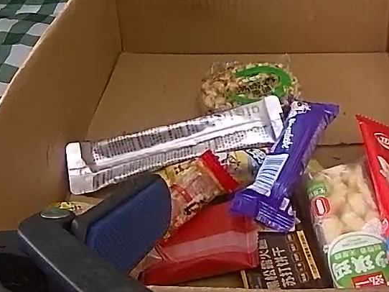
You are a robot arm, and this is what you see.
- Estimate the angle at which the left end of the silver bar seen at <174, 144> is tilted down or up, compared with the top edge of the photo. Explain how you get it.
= Ends: left <65, 172>; right <283, 114>
Result: down by 15°
